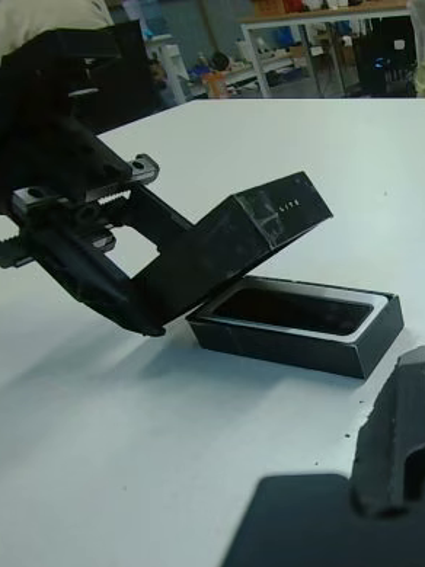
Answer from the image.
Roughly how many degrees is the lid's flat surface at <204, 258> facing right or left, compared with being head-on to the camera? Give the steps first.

Normal (right, down, forward): [-0.66, 0.30, -0.69]
Result: left by 44 deg

